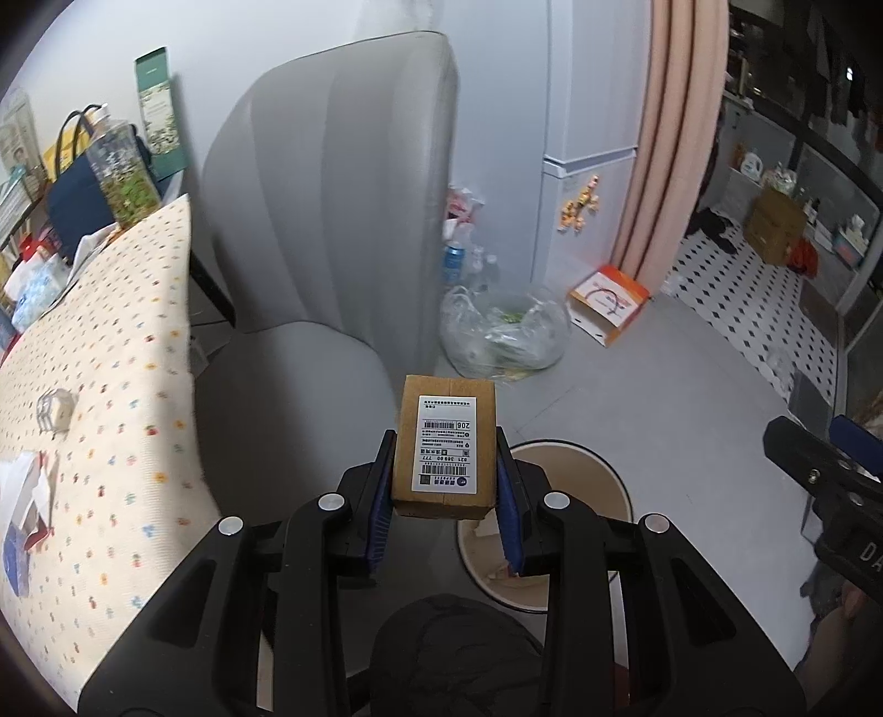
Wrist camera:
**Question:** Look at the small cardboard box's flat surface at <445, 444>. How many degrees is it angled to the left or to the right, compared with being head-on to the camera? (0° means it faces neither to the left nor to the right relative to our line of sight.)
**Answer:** to the right by 3 degrees

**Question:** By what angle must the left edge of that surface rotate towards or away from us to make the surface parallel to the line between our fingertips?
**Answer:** turn it away from us by 1 degree

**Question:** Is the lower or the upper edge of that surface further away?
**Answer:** the upper edge

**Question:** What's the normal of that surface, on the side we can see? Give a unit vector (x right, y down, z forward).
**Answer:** [0.04, -0.59, -0.80]

